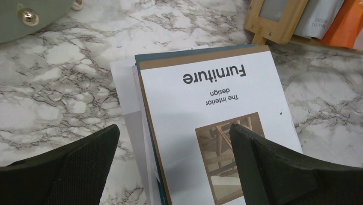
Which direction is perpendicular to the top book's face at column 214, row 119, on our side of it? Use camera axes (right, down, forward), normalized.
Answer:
(0.24, -0.18, -0.95)
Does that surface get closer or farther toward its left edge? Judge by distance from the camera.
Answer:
closer
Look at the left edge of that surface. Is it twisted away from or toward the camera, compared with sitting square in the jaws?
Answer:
toward the camera
